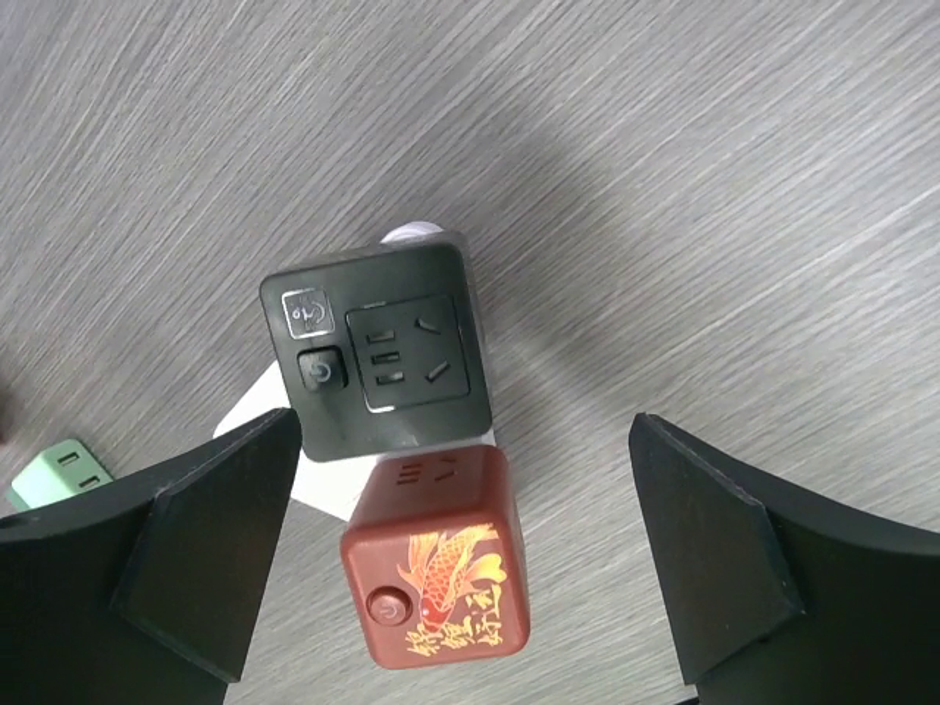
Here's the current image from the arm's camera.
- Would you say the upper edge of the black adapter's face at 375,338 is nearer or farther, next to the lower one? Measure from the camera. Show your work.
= Normal (right, down, forward): [-0.01, 0.22, -0.98]
Result: nearer
